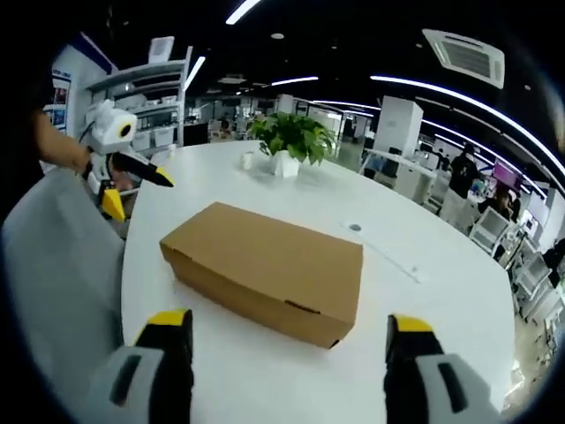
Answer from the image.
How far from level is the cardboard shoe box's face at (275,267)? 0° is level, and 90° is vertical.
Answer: 0 degrees
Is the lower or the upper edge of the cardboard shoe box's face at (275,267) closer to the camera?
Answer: the lower edge
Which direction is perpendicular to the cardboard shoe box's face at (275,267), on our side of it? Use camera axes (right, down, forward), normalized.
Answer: [0.10, -0.87, -0.48]
